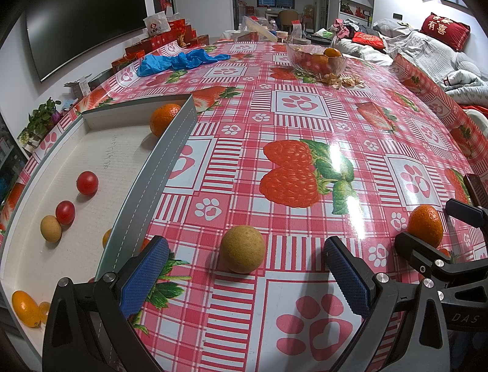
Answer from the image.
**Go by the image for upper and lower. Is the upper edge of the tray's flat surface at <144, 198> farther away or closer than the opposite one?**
closer

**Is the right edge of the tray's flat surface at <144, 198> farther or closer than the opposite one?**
farther

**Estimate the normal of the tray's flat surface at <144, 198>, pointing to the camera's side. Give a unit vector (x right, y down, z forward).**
x=0.99, y=0.11, z=-0.06

